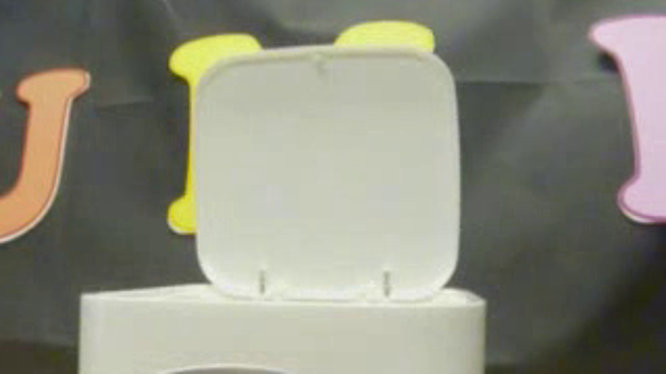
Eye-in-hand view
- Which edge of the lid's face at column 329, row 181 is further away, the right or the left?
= Left.
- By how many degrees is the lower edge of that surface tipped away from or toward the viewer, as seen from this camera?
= 4 degrees toward.
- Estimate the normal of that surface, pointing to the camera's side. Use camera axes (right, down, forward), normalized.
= [-0.19, -0.07, -0.98]
